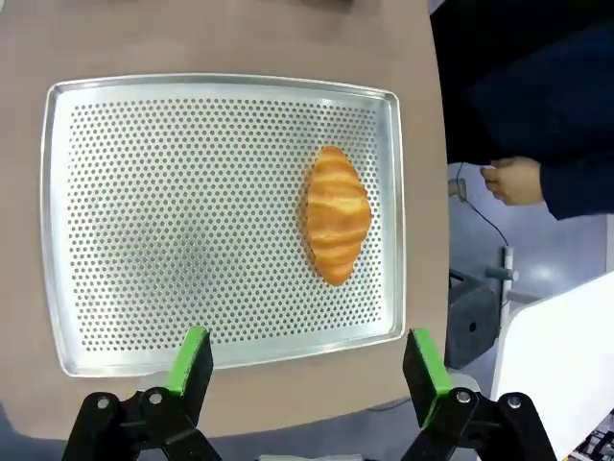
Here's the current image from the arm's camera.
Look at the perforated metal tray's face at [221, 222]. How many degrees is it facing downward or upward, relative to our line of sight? 0°
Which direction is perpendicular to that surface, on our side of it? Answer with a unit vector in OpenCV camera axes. [0.33, 0.03, -0.94]
